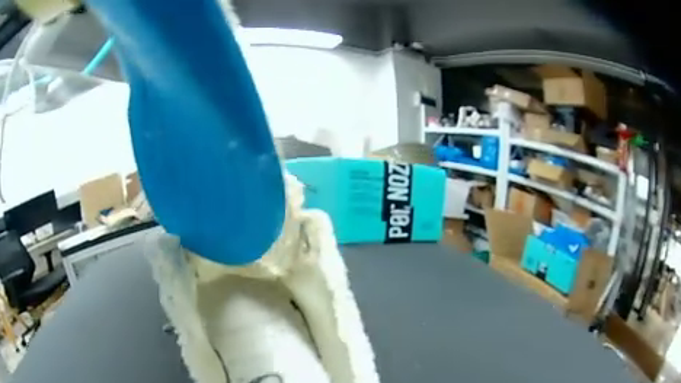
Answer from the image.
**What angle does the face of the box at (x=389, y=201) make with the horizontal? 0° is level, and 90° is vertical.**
90 deg.

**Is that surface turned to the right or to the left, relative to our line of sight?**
Right.

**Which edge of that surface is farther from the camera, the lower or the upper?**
Lower.

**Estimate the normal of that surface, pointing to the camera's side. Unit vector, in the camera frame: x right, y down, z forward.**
x=0.43, y=0.09, z=-0.90

